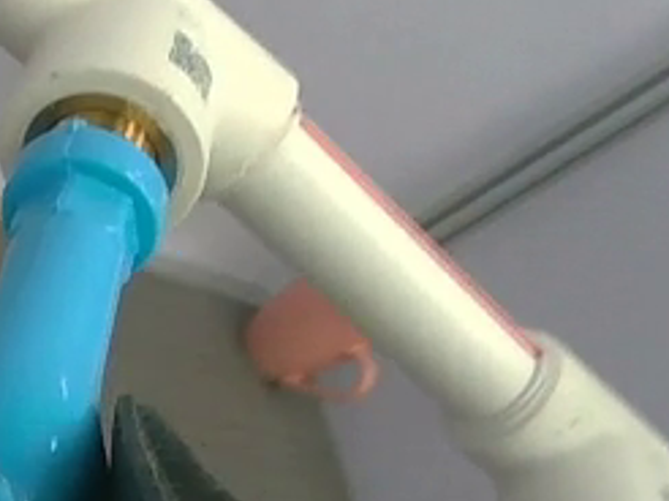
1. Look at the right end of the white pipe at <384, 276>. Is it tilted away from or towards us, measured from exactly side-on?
Away.
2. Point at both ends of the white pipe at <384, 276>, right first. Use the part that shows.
<513, 403> and <263, 157>
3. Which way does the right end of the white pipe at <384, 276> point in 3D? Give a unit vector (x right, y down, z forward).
(0.63, 0.63, 0.45)
